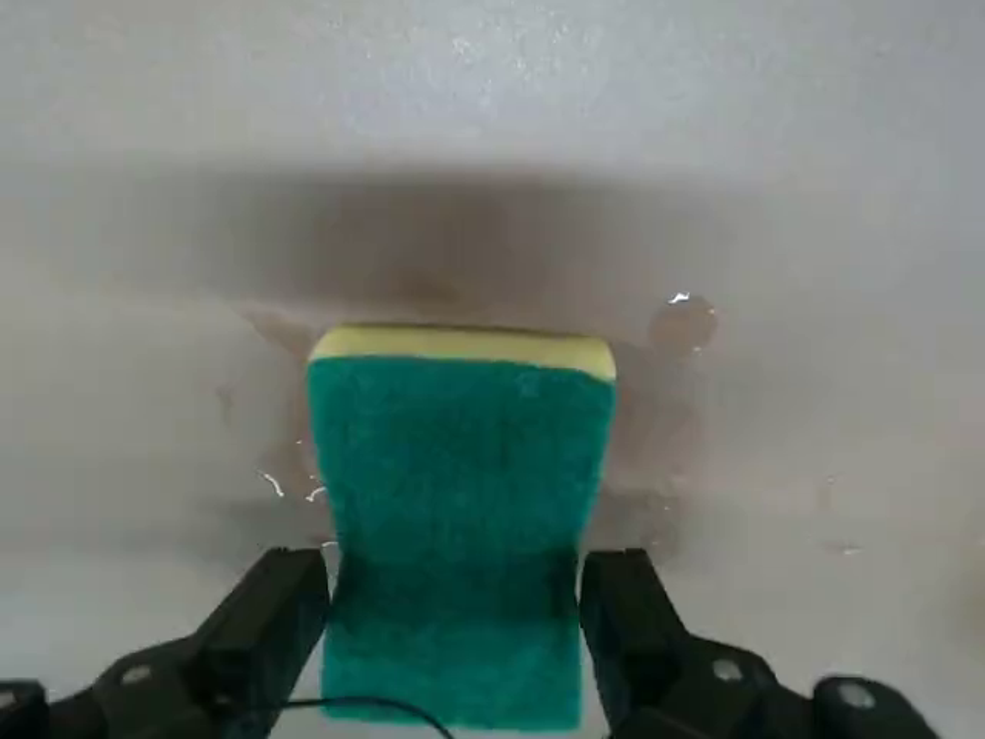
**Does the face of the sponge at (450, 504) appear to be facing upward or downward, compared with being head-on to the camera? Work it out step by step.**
Normal (right, down, forward): (-0.04, 0.37, -0.93)
Result: downward

